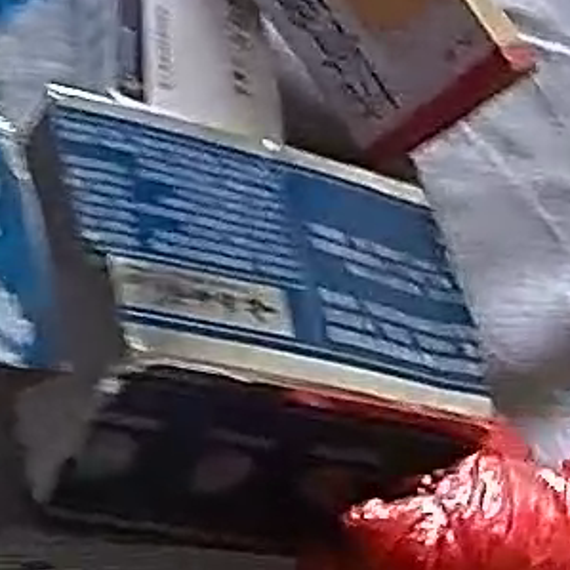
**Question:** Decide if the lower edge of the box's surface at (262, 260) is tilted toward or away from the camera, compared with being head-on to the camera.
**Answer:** toward

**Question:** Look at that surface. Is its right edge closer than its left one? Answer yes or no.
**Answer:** no

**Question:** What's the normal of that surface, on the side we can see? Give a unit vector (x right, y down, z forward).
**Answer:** [0.55, -0.51, -0.66]

